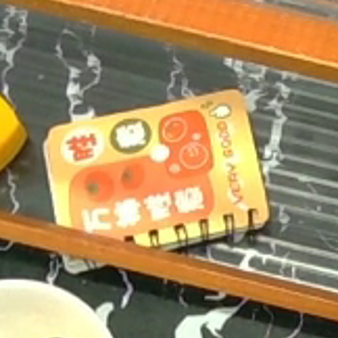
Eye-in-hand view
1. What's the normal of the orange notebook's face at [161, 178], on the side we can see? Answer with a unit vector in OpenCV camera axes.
x=-0.18, y=-0.43, z=-0.88
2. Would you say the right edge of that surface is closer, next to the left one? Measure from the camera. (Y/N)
Y
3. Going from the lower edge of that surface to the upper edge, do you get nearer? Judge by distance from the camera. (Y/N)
N
